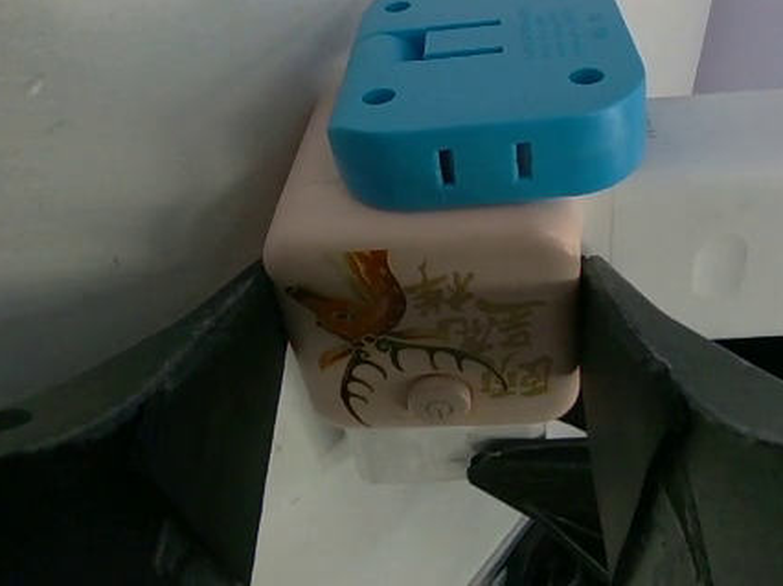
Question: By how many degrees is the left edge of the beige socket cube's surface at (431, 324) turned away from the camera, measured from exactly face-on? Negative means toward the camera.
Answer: 3

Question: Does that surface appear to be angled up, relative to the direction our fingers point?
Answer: yes

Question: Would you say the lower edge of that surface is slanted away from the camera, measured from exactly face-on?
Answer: yes

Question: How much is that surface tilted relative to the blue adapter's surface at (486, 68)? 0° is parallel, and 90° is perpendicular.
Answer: 83 degrees

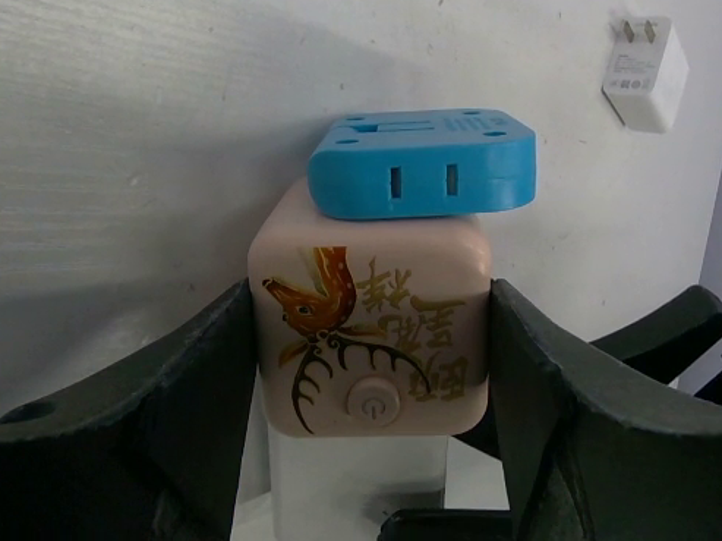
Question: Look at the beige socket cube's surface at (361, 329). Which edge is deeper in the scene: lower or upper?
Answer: lower

